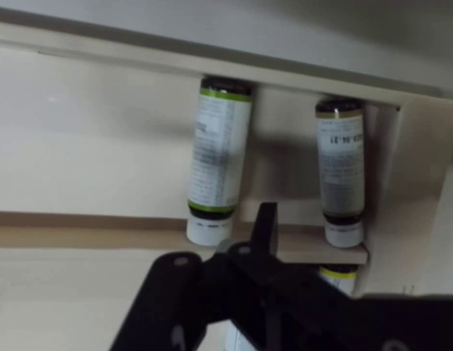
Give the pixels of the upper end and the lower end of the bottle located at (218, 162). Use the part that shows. (230, 79) and (206, 245)
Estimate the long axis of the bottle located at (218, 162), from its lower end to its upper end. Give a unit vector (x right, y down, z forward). [0.14, -0.95, -0.27]
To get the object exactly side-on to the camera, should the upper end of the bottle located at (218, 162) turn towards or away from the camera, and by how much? Turn it 14 degrees away from the camera.
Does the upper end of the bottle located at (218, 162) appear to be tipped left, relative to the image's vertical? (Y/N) N
